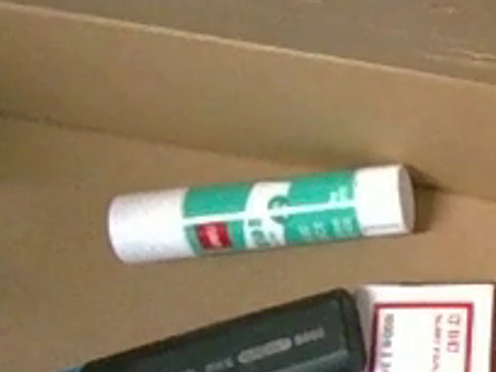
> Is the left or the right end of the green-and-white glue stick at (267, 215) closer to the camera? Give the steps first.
Ends: right (413, 198); left (108, 234)
Axis, left to right (right, down, forward): x=0.93, y=-0.13, z=-0.35
Result: The right end.
